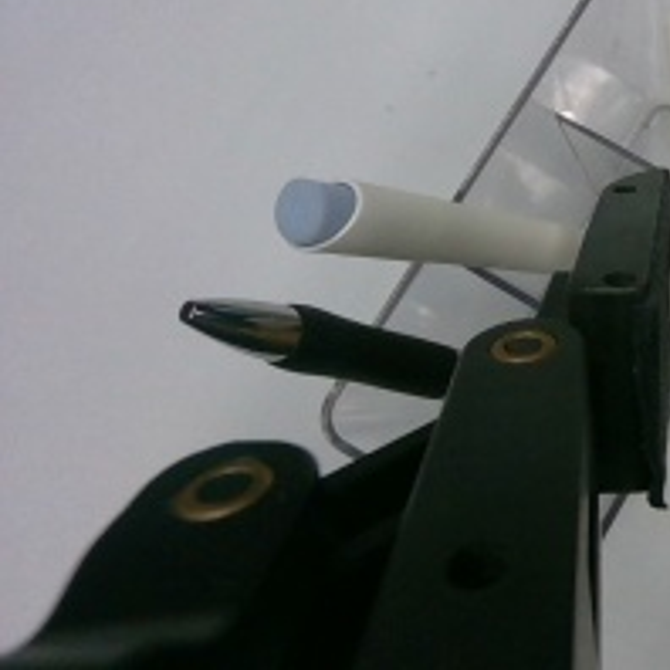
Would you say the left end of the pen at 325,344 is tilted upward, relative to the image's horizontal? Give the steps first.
Ends: left 180,310; right 451,374
Result: Yes.

